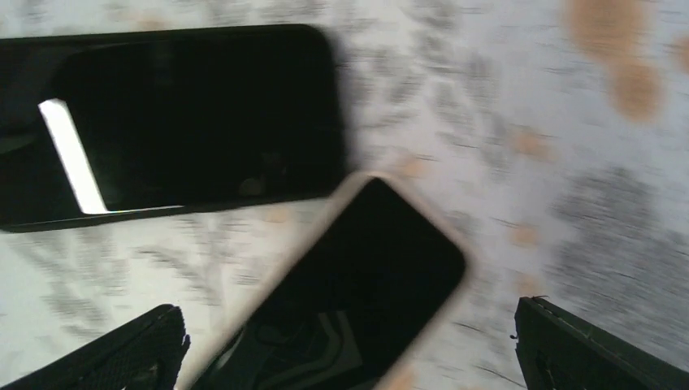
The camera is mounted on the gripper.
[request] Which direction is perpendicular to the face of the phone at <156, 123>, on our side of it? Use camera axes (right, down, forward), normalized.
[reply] (0.13, 0.03, -0.99)
